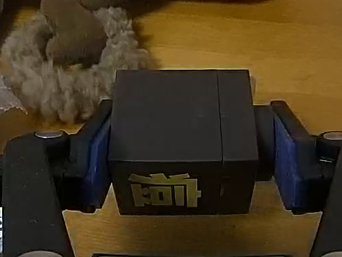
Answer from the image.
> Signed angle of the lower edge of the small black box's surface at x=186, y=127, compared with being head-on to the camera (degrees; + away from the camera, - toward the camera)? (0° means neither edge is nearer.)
-35
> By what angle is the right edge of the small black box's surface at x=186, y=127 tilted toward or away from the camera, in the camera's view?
0 degrees
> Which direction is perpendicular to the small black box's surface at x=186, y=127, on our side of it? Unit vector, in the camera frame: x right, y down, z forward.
[-0.02, -0.57, -0.82]
